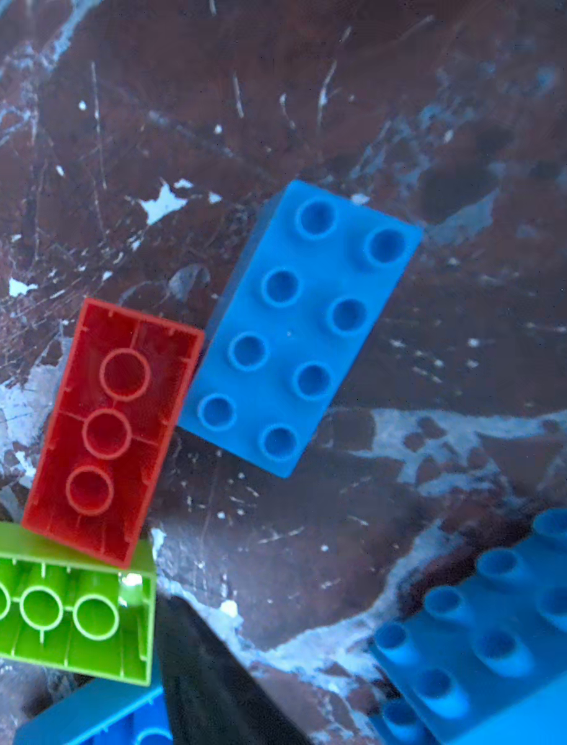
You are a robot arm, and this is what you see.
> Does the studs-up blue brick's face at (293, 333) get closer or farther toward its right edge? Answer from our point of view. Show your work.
Normal (right, down, forward): (0.33, 0.08, -0.94)
Result: farther
